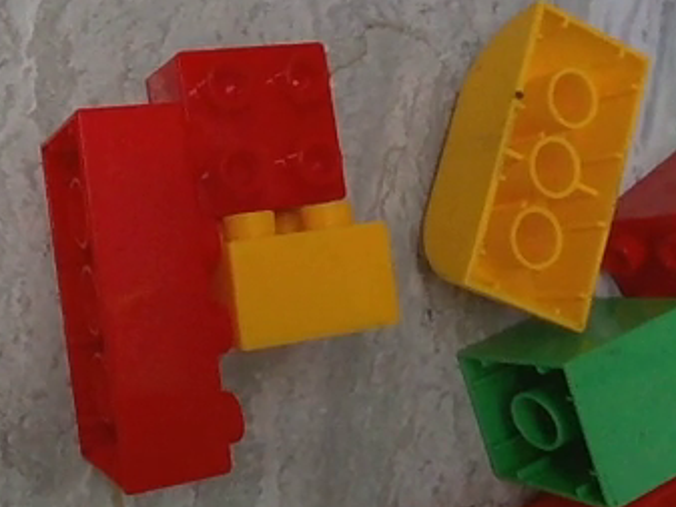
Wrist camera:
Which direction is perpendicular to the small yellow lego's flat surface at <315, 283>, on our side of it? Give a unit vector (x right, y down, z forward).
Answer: [0.51, -0.05, -0.86]
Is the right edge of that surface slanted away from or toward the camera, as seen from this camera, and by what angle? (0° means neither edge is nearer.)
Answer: Away from the camera by 29 degrees.
